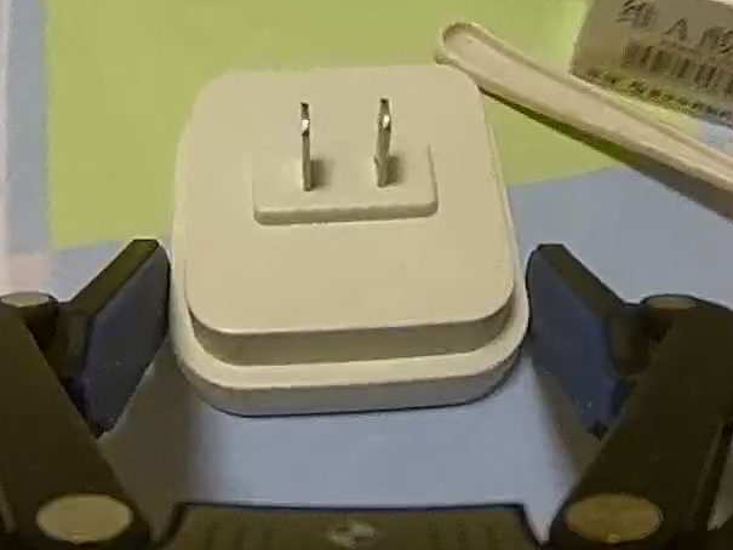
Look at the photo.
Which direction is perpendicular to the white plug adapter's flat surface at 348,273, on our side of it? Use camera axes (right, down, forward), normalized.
[0.03, -0.43, -0.90]
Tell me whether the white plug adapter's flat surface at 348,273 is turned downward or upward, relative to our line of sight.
up
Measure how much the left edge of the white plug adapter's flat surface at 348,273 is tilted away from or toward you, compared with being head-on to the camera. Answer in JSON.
{"direction": "toward", "degrees": 1}
